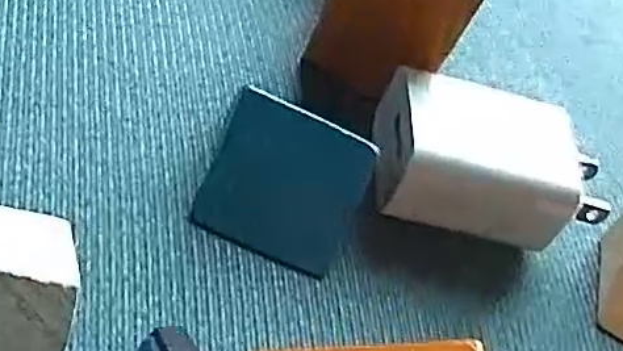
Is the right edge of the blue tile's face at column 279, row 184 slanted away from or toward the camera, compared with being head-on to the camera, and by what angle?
Away from the camera by 6 degrees

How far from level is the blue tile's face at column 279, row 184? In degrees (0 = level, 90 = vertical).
46 degrees

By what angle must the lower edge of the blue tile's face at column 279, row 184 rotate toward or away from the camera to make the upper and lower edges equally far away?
Turn it toward the camera by 7 degrees

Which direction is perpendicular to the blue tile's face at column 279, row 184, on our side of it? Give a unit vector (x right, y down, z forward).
[0.15, 0.12, -0.98]

